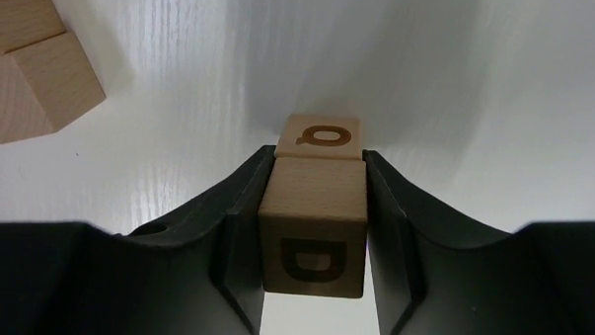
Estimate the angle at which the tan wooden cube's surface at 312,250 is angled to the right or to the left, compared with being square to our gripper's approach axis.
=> Left by 3°.
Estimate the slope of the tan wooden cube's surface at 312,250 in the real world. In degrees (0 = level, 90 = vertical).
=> 4°.
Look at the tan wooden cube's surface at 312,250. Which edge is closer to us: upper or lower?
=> Upper.
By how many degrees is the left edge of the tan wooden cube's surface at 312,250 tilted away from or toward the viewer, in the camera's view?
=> Away by 5°.
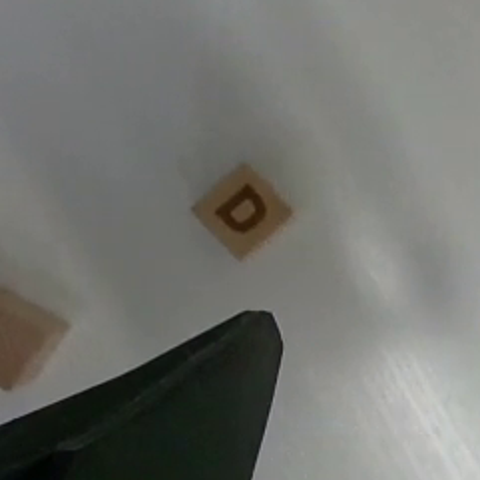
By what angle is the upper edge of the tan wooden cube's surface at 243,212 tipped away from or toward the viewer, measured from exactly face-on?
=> Away by 5°.
